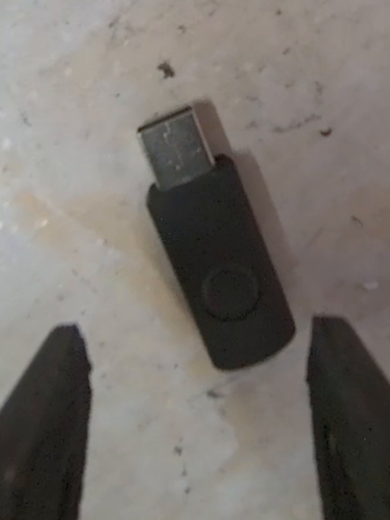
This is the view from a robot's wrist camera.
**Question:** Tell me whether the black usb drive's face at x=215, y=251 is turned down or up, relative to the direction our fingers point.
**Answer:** Up.

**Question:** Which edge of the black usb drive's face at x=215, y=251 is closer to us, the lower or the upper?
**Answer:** Upper.

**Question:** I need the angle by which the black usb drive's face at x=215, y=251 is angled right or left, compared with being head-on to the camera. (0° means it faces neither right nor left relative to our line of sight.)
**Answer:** Right by 5 degrees.

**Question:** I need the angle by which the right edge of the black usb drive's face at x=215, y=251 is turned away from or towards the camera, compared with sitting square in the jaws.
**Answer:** Away by 3 degrees.

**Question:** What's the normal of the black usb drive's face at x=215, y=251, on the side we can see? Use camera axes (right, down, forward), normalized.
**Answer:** x=0.04, y=0.48, z=-0.87

